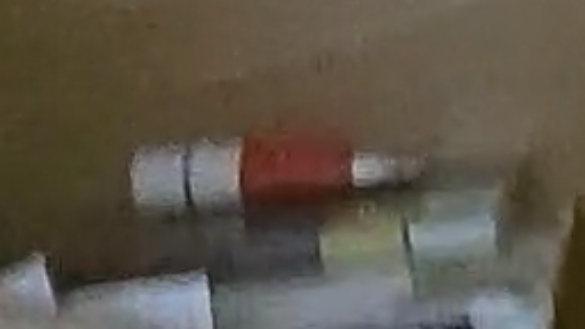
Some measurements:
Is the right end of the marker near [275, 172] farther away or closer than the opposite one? Closer.
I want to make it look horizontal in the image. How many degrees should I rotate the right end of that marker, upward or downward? Turn it 3 degrees down.
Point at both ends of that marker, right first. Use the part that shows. [421, 166] and [131, 181]
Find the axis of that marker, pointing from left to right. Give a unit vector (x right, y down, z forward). [0.96, -0.02, -0.29]
